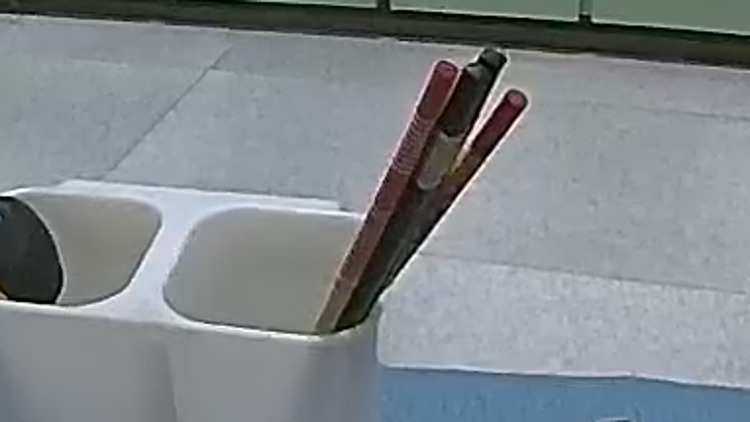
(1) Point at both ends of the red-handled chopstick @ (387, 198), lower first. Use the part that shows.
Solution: (319, 332) and (452, 62)
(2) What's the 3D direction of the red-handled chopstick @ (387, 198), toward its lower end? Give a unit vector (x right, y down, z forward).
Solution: [-0.32, 0.65, 0.69]
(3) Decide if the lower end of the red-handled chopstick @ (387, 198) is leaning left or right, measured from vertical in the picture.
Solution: Left
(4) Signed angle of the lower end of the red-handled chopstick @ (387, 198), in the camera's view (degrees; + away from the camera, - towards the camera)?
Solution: 44
